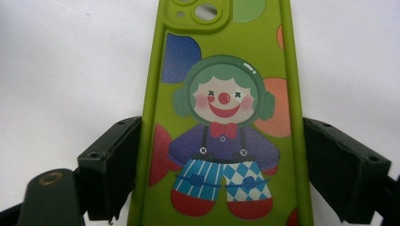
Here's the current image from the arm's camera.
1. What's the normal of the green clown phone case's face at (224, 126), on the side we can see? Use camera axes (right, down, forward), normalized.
(-0.04, -0.27, -0.96)
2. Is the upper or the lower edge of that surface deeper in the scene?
upper
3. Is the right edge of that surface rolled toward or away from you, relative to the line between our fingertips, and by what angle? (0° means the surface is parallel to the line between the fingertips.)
toward by 3°
